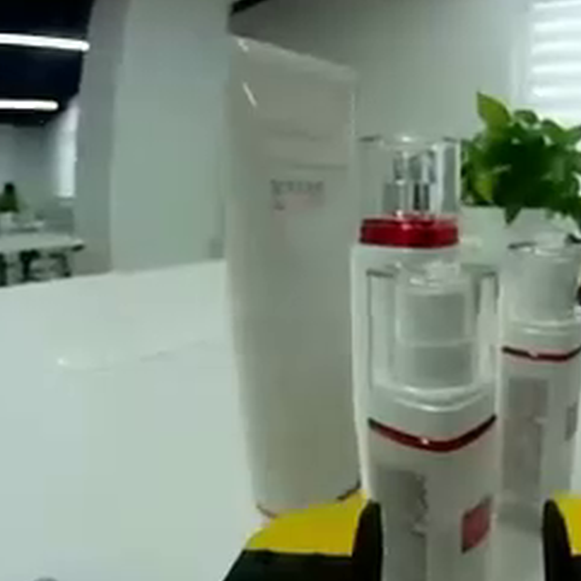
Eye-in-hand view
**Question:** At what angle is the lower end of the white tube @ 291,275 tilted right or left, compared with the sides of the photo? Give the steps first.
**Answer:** Ends: lower 310,511; upper 296,38
Result: right by 2 deg

